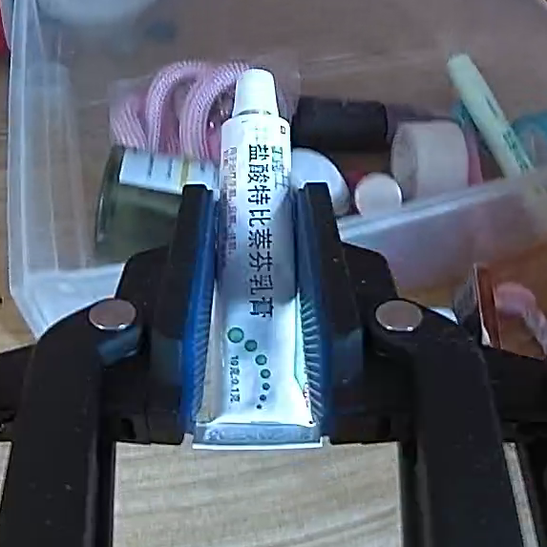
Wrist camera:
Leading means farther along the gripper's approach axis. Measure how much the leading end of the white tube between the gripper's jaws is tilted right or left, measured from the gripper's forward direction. 1° left
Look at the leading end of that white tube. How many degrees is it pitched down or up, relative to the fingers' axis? 30° up
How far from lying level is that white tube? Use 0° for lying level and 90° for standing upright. 5°
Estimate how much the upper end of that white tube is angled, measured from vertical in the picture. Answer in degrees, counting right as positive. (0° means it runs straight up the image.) -1
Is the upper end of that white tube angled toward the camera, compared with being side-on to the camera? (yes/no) No
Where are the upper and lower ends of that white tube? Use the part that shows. <250, 69> and <258, 448>
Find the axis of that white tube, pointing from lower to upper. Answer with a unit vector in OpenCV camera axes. (-0.04, -0.92, 0.39)
